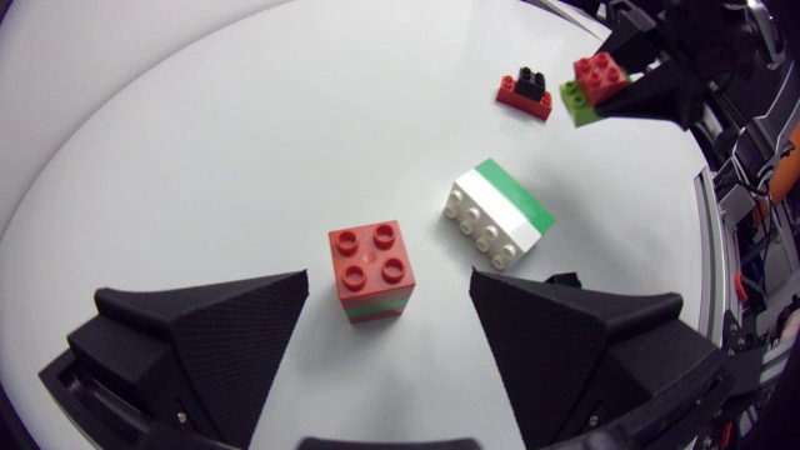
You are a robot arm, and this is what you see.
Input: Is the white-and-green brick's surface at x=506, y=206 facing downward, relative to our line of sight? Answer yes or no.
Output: No
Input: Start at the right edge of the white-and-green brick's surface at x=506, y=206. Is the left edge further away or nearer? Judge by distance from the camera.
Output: Nearer
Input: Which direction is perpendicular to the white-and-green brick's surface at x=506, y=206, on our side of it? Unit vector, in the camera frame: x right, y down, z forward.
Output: (0.07, -0.49, -0.87)
